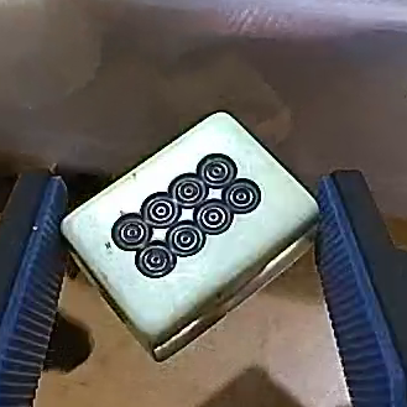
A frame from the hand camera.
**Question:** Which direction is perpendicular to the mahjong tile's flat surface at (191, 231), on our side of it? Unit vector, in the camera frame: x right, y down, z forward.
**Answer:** x=-0.04, y=-0.38, z=-0.93

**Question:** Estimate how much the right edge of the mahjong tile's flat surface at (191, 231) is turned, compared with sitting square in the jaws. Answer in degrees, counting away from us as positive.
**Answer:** -4

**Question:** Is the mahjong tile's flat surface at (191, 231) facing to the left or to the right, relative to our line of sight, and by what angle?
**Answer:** Left by 3°

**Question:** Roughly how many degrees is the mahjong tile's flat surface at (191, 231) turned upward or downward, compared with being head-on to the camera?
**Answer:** Up by 20°

